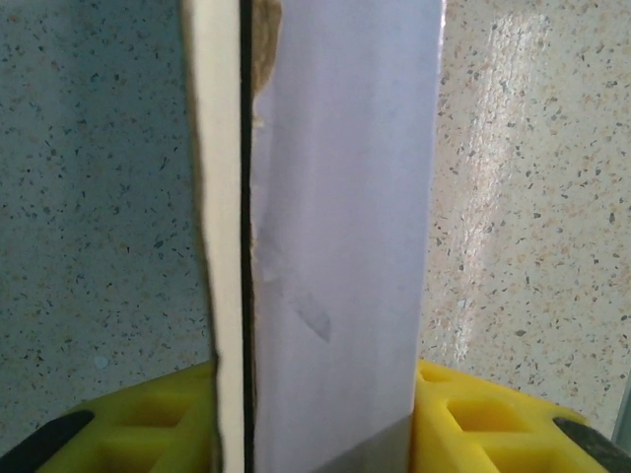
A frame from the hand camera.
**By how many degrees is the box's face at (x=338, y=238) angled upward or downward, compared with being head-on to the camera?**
10 degrees down.

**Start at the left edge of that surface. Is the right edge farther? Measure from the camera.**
Yes.

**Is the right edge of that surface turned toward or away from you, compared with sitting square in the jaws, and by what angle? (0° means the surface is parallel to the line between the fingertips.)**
9 degrees away.

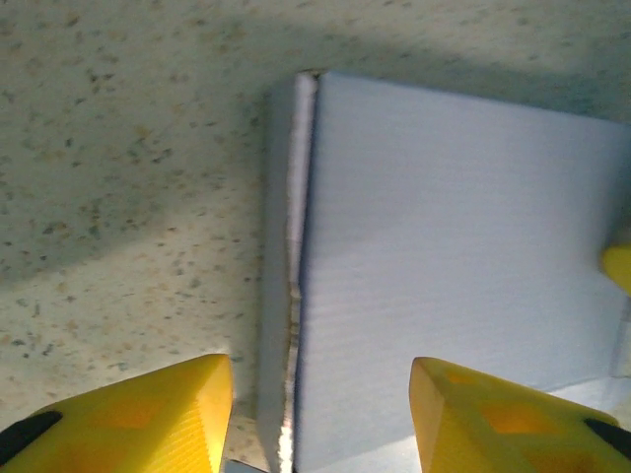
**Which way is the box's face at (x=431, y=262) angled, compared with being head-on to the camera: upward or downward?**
Down.

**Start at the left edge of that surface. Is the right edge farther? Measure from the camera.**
Yes.

